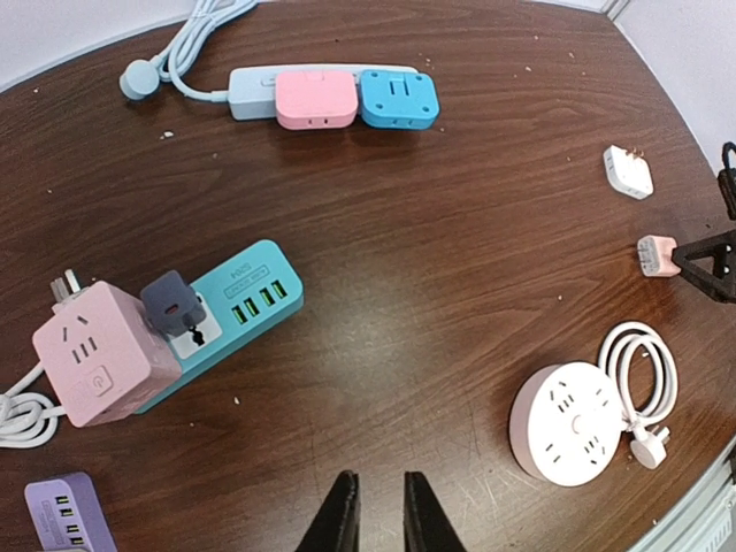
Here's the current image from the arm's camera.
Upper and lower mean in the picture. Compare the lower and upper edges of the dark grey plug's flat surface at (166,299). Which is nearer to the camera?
the lower edge
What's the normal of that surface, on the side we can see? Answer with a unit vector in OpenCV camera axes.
x=0.19, y=-0.25, z=-0.95
